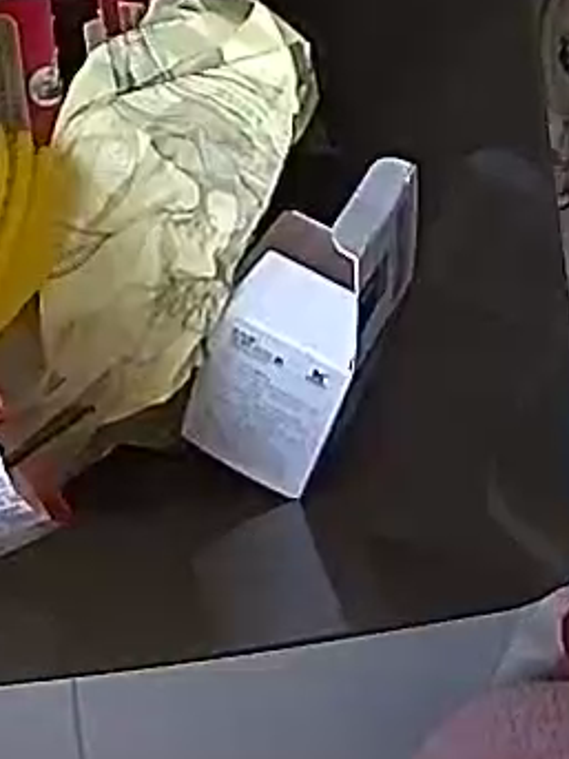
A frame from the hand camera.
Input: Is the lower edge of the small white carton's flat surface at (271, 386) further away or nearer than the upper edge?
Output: further away
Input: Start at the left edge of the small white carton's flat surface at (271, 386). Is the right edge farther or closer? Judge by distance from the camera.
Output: closer
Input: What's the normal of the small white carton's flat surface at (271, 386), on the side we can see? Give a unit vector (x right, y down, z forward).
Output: (-0.44, 0.66, -0.61)
